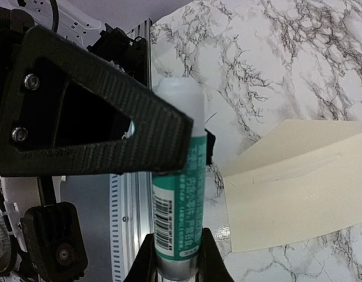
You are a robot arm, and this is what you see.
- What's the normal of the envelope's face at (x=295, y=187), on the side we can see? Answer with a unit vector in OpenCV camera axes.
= [-0.51, -0.32, -0.80]
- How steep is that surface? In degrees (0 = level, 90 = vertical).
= 1°
